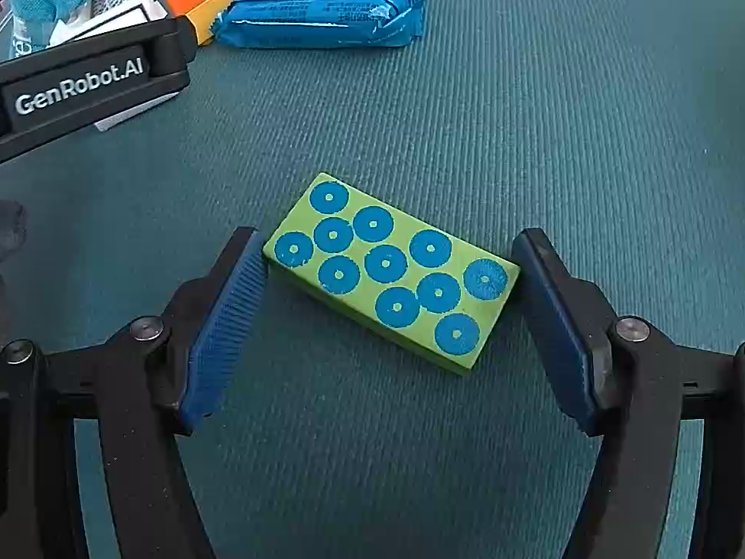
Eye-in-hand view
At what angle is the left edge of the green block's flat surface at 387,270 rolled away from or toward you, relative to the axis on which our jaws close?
away from me by 7°
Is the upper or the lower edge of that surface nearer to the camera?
the lower edge
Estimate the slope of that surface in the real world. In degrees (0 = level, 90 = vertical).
5°
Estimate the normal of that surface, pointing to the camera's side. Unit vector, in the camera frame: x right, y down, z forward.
x=-0.14, y=-0.37, z=-0.92
